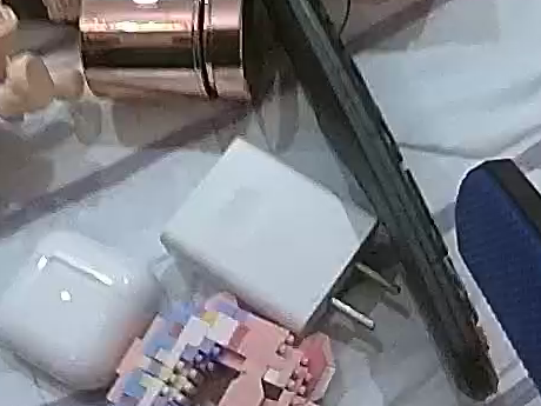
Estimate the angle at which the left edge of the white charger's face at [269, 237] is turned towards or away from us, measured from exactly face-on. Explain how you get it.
Normal (right, down, forward): [-0.09, -0.33, -0.94]
Result: 5 deg away
